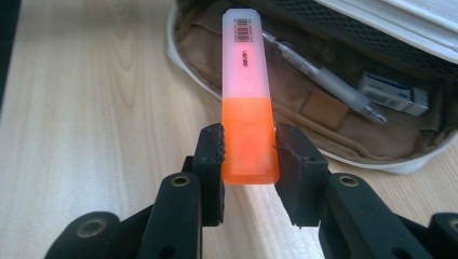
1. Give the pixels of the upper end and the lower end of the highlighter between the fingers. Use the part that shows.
(238, 8) and (253, 184)
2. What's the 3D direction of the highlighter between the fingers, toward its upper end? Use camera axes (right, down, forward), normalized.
(-0.03, -0.85, 0.52)
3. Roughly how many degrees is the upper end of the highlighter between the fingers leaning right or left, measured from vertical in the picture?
5 degrees left
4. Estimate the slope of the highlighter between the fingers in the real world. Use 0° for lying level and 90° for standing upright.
4 degrees
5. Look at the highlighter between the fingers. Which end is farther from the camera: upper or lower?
The upper end
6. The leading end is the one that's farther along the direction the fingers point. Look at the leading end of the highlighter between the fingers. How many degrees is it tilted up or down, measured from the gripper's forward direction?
41 degrees up
